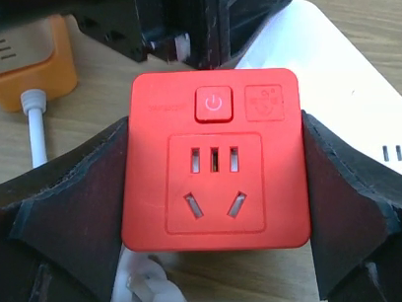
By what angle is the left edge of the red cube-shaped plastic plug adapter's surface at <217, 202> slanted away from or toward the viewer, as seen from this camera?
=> 2° away
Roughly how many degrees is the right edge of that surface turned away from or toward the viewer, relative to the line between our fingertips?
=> 0°
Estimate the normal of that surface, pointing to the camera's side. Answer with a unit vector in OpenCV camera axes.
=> x=-0.08, y=-0.14, z=-0.99
